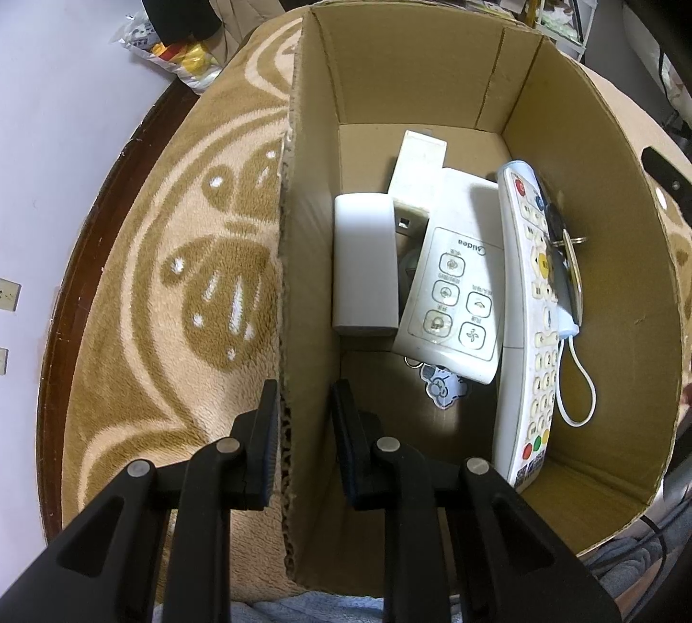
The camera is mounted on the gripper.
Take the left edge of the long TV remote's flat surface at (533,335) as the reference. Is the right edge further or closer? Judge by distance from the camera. Further.
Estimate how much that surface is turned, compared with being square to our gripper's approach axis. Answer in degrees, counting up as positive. 17
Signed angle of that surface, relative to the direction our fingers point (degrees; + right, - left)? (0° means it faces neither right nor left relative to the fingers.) 10
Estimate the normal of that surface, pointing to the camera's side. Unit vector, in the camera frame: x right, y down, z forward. x=0.30, y=-0.04, z=-0.95
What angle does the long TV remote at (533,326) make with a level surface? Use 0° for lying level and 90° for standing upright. 10°.
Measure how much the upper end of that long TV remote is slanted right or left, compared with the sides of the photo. 1° right.
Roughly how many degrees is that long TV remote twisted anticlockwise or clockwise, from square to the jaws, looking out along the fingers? 0°.
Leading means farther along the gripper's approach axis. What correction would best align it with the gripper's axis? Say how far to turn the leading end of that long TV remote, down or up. Turn it 74° down.
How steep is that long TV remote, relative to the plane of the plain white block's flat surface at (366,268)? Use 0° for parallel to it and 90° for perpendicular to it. 9°.
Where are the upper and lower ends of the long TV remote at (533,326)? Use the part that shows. (513,162) and (508,489)
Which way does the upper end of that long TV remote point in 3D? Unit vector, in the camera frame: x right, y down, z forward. x=0.00, y=-1.00, z=0.02
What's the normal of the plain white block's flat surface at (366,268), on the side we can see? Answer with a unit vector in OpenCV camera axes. x=0.02, y=-0.17, z=-0.99
